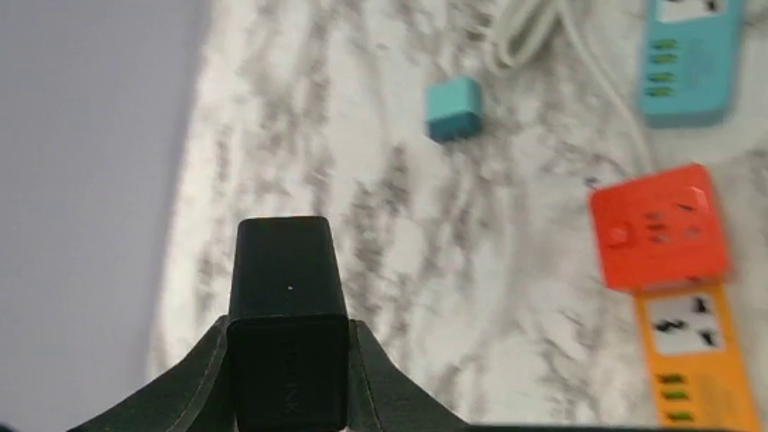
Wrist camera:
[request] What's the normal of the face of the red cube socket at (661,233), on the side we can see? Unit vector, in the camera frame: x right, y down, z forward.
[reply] x=-0.56, y=-0.18, z=-0.81
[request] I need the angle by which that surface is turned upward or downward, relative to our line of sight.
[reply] Upward by 9°
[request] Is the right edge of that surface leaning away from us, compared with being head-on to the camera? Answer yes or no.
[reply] No
